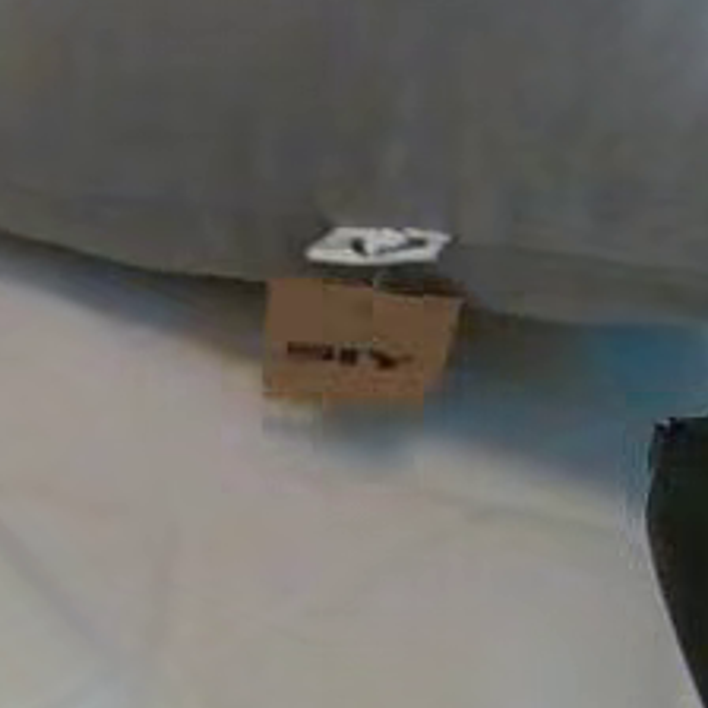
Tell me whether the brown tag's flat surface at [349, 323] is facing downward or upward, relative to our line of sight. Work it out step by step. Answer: Normal (right, down, forward): [-0.16, 0.71, -0.68]
Result: Down.
